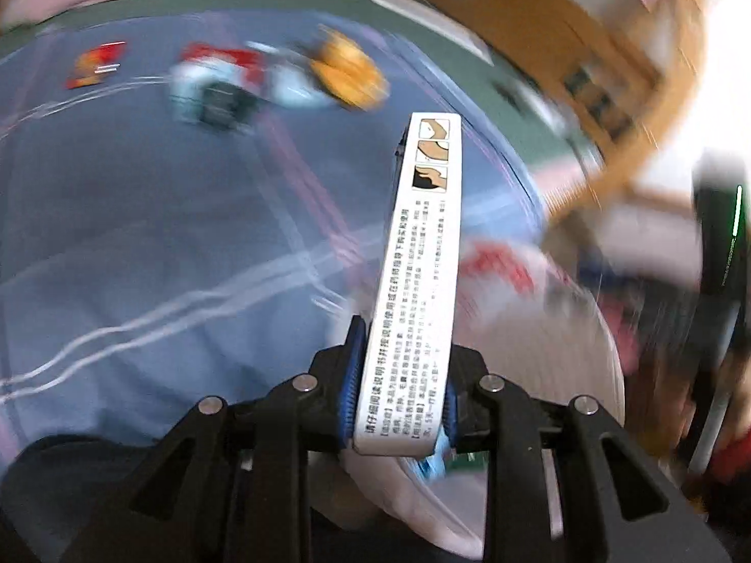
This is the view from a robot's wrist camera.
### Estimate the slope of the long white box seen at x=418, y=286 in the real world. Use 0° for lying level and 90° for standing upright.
10°.

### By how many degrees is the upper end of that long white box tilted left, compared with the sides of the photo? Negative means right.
-7

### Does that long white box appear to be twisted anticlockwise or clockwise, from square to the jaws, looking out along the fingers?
Clockwise.

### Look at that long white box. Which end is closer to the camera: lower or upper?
The lower end.

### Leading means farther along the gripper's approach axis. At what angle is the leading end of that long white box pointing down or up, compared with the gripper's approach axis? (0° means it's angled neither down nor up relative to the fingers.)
Up by 46°.

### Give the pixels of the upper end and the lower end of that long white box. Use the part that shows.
x=435, y=111 and x=394, y=459

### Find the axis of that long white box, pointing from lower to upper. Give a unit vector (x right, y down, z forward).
x=0.16, y=-0.92, z=0.36

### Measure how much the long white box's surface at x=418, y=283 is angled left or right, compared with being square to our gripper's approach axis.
Left by 6°.

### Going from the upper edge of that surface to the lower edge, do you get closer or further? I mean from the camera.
Closer.

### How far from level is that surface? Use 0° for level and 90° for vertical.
30°.

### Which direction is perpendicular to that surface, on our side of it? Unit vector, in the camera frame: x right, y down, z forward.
x=-0.12, y=-0.38, z=-0.92

